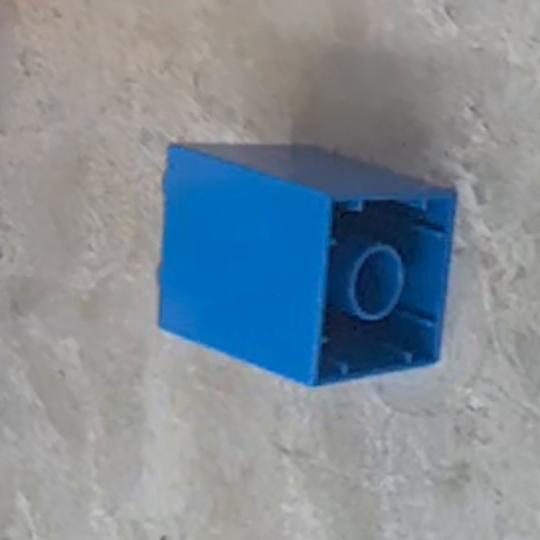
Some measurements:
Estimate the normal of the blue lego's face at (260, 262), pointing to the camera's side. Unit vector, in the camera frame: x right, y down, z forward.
(-0.73, 0.08, -0.68)

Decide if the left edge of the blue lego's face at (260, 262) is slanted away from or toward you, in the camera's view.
away

